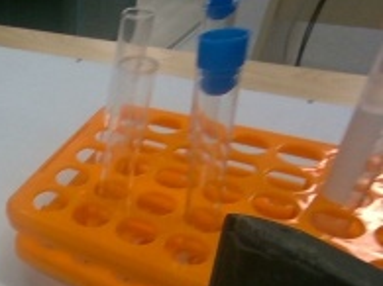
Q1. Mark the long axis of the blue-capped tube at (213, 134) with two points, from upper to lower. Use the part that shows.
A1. (219, 29) and (207, 230)

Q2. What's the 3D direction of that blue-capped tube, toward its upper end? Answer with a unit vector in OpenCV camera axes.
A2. [-0.02, -0.74, -0.67]

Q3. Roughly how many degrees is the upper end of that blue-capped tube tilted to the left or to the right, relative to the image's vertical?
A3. 3° right

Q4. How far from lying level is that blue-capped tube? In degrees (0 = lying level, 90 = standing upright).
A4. 76°

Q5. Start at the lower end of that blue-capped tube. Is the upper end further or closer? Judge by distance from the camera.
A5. Closer

